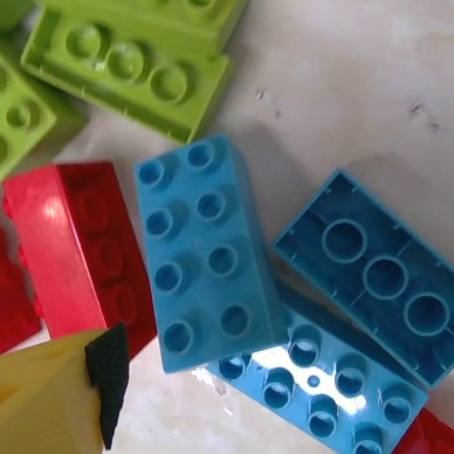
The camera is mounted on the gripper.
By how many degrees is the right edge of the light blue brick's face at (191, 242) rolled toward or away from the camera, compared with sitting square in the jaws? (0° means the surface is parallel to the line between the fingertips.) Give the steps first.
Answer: Normal (right, down, forward): (-0.29, -0.26, -0.92)
Line between the fingertips: (0.99, 0.00, -0.13)
Result: Toward by 10 deg.
